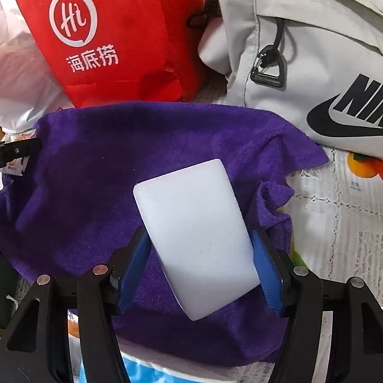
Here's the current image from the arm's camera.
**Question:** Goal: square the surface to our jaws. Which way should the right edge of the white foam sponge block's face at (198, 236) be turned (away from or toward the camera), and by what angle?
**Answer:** Turn it toward the camera by 10°.

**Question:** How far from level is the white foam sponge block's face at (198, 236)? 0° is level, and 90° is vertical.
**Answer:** 26°.

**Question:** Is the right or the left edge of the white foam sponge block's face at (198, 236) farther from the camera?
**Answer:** Right.

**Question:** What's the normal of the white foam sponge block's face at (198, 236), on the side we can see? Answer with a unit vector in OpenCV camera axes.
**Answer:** [0.14, -0.11, -0.98]

